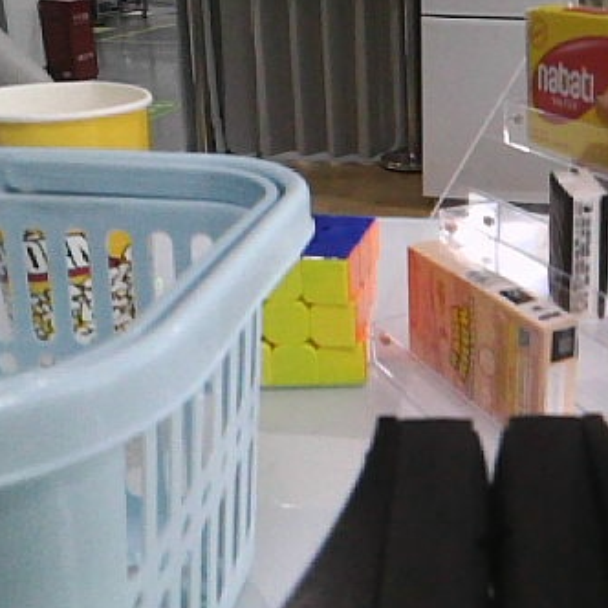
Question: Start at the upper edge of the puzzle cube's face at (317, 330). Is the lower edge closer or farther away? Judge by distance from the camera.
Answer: farther away

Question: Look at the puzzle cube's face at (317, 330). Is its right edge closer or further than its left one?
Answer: closer

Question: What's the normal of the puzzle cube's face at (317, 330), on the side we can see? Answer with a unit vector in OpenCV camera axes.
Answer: (-0.14, 0.46, -0.88)

